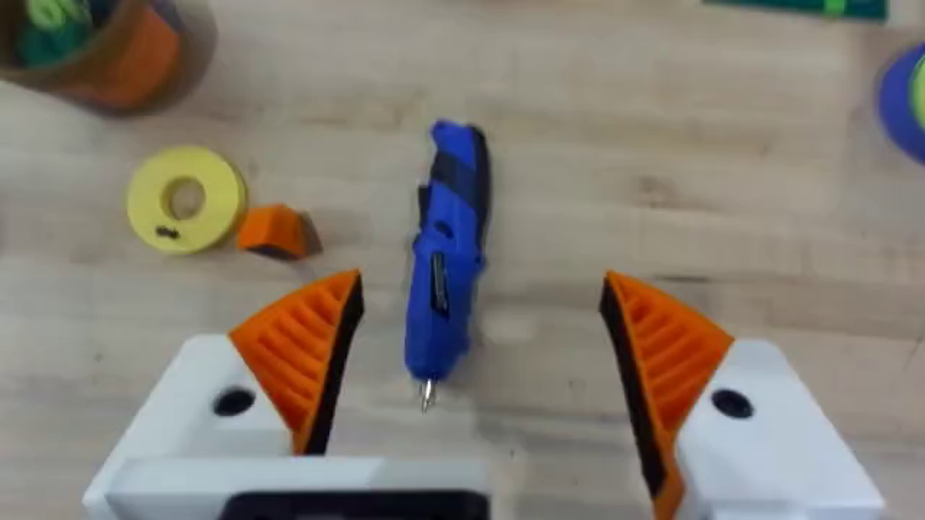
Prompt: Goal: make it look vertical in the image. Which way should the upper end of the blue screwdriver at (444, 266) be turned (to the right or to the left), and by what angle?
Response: turn it left by 9 degrees

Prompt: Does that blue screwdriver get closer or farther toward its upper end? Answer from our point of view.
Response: farther

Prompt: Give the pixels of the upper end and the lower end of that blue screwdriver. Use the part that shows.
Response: (467, 124) and (422, 410)

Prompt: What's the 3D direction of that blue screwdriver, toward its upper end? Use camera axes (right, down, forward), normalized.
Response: (0.15, -0.98, 0.16)

